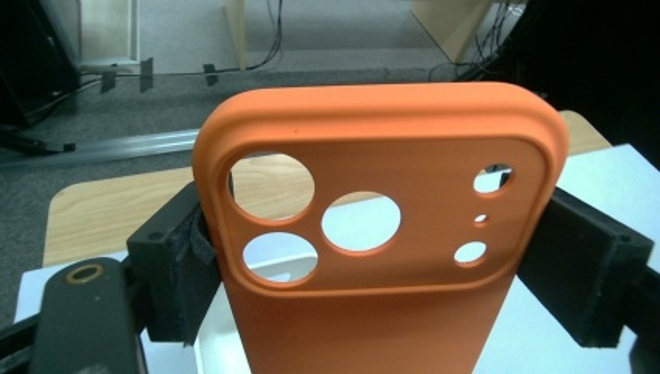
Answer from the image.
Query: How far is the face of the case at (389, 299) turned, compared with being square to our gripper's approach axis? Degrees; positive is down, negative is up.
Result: 12
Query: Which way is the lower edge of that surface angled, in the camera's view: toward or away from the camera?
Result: Away
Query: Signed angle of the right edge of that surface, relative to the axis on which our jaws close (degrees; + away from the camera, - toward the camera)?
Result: 2
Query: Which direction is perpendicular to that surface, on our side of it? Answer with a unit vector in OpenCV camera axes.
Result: (0.04, 0.49, -0.87)
